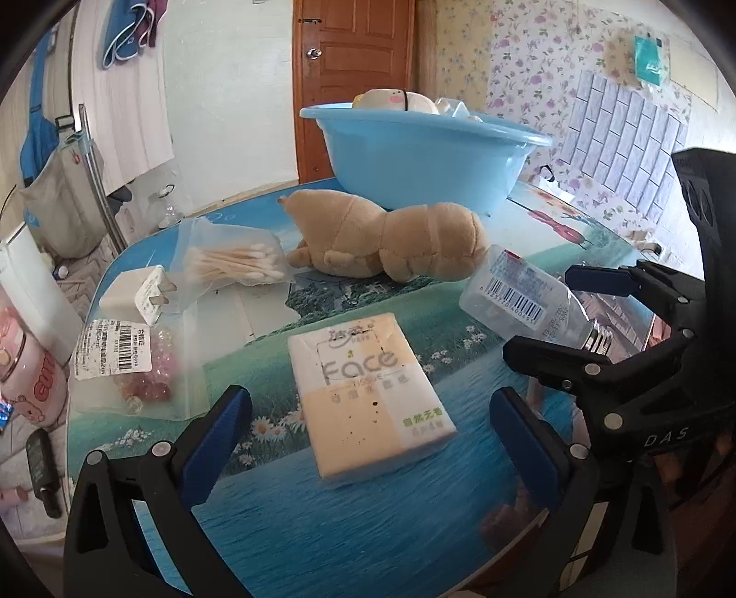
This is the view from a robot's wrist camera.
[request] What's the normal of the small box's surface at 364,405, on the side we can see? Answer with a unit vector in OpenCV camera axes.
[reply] [-0.06, -0.71, -0.70]
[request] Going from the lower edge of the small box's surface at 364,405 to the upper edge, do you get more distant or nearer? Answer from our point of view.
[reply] more distant
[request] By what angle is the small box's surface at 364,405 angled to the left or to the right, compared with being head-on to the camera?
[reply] 4° left
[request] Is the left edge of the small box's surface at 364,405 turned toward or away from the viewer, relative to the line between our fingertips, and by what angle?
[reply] 4° away
